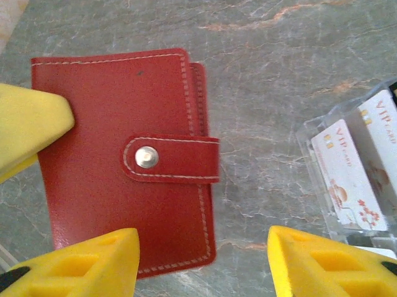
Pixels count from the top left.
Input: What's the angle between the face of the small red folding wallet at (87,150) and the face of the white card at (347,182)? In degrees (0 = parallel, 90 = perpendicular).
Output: 83 degrees
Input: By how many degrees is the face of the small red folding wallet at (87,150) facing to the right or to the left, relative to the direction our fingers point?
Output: left by 3 degrees
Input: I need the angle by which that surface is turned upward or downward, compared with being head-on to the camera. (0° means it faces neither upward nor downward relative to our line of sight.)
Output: up by 3 degrees
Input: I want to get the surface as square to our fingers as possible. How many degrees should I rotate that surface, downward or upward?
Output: turn it down by 29 degrees
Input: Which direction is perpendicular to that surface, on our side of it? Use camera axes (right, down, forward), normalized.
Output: (-0.05, -0.05, -1.00)
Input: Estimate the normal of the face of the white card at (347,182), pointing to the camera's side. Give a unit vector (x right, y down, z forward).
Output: (-0.98, 0.19, -0.08)
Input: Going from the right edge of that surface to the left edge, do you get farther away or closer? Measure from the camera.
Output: farther away
